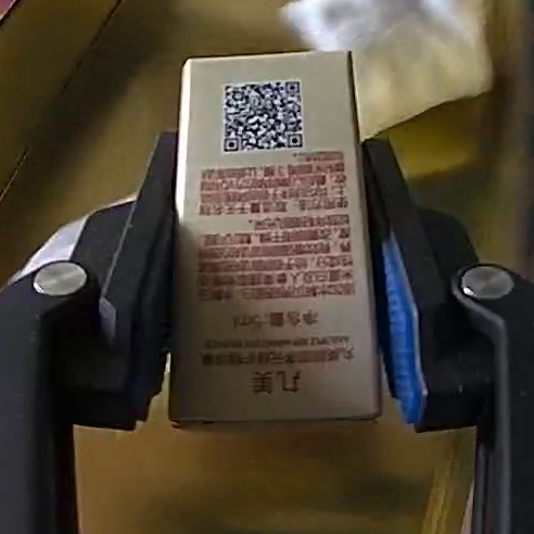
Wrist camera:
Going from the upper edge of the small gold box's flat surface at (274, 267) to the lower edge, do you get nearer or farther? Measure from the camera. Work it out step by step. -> Normal (right, down, forward): (-0.02, -0.25, -0.97)
Result: Nearer
